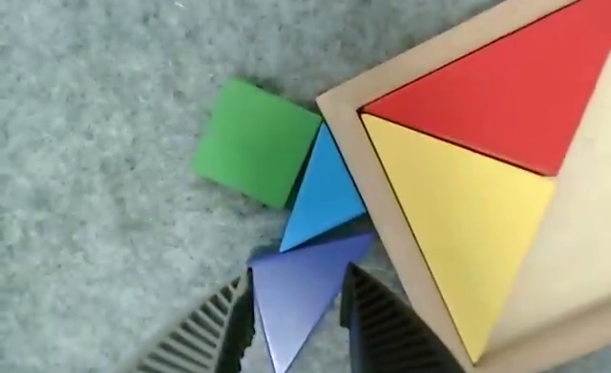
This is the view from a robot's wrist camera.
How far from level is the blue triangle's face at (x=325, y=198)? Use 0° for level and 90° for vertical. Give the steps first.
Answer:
Normal (right, down, forward): (-0.04, 0.04, -1.00)
Up: (-0.05, 0.03, -1.00)
Result: 1°
